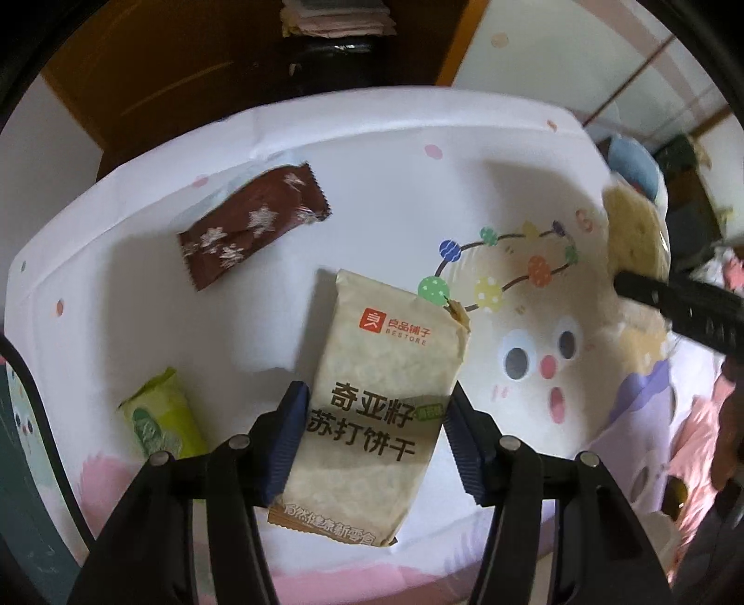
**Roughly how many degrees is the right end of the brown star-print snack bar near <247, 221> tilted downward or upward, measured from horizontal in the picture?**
up by 34°

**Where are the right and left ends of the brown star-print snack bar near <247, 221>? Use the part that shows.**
<317, 178> and <183, 270>

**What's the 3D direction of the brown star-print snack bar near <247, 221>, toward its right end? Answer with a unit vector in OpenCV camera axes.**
x=0.83, y=-0.55, z=0.14

